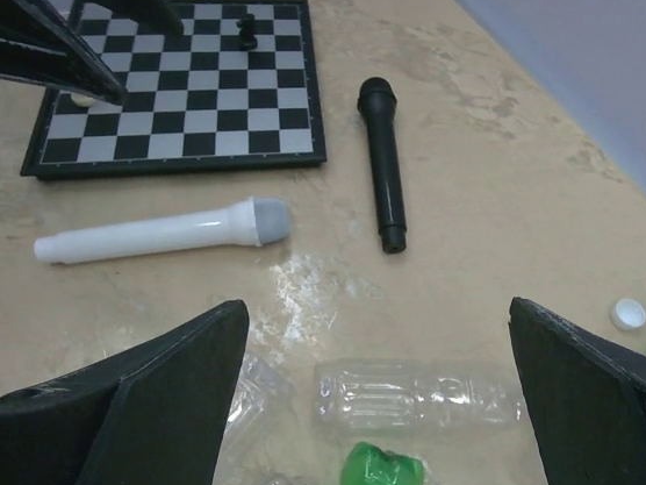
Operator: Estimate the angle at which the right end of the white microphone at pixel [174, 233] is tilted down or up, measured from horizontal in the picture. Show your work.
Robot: Ends: right [289, 218]; left [34, 252]
Result: 8 deg up
